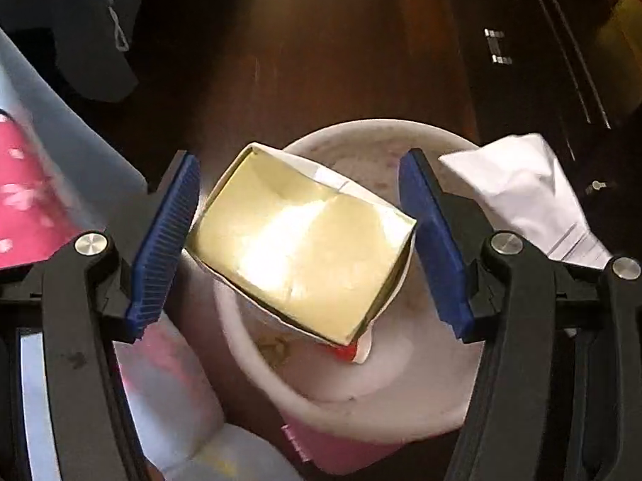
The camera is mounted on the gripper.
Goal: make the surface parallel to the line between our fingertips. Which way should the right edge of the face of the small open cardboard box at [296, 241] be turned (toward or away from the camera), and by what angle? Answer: turn it away from the camera by 13 degrees
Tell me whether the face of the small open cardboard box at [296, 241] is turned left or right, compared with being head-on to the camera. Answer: left
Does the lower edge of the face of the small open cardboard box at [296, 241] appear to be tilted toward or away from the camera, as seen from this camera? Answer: toward the camera
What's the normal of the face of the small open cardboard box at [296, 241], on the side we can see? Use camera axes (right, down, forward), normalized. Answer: (-0.16, -0.28, -0.95)
